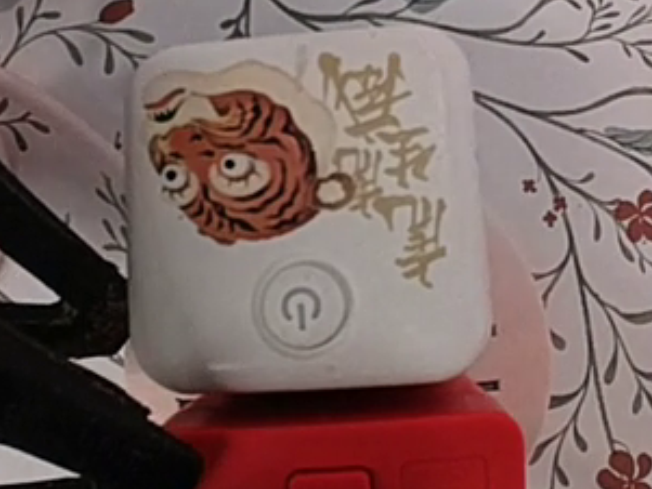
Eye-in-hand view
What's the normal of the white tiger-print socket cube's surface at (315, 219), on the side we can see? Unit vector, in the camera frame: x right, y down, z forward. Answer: [-0.06, -0.08, -1.00]
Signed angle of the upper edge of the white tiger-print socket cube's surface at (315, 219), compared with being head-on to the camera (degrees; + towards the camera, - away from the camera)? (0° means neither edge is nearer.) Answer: -6
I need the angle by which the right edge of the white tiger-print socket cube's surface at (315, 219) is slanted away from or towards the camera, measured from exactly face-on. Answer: 5° towards the camera
